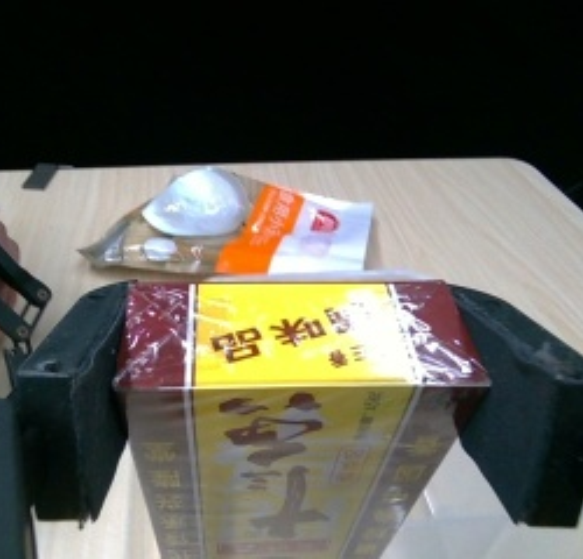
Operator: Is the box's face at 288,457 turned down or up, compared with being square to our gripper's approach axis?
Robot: down
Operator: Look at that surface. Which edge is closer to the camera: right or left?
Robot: the left edge
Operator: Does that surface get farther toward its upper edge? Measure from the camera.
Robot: no
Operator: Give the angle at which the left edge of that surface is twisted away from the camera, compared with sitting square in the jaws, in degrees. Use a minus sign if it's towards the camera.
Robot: -2
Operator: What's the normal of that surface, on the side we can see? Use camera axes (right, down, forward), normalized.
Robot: x=0.12, y=0.66, z=-0.74
